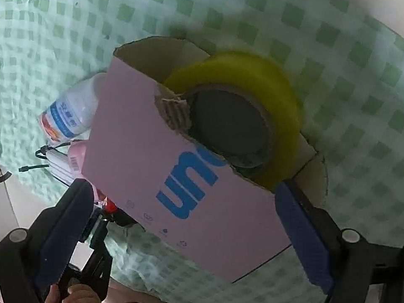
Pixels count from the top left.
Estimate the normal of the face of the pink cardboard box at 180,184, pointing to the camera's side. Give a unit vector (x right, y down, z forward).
[-0.37, 0.41, -0.83]
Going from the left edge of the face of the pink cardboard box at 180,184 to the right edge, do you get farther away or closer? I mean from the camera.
closer
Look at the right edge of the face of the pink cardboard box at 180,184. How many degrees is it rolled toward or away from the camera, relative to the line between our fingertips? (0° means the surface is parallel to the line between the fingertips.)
26 degrees toward the camera
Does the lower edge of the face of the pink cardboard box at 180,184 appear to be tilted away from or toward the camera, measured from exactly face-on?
away from the camera
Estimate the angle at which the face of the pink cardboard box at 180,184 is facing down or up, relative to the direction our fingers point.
4 degrees down
